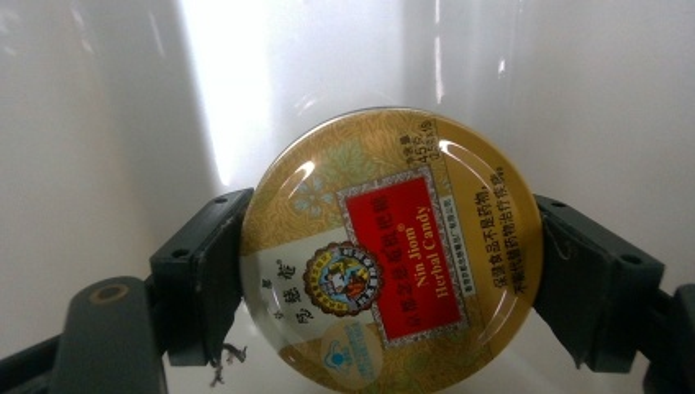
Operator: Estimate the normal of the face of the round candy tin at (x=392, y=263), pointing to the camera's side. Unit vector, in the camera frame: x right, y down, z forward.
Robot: x=0.01, y=0.18, z=-0.98
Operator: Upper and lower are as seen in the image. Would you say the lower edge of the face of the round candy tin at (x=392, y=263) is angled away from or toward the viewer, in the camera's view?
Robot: Away from the viewer
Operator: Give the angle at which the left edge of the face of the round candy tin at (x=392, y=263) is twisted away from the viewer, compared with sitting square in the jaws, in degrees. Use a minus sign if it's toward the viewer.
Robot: 0
